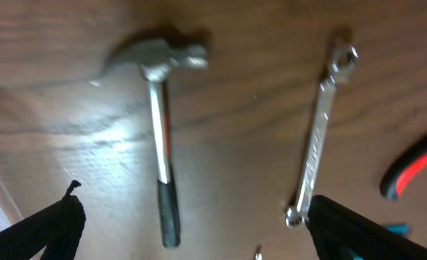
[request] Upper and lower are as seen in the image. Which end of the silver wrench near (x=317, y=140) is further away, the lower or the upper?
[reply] lower
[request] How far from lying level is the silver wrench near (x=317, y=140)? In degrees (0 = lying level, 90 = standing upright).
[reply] 2°
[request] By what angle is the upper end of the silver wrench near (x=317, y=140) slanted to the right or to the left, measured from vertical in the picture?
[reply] right by 14°
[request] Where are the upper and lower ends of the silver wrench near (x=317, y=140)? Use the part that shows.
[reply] (x=340, y=46) and (x=295, y=230)
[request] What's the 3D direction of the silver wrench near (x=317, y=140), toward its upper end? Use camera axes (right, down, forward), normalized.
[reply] (0.02, -0.89, -0.45)
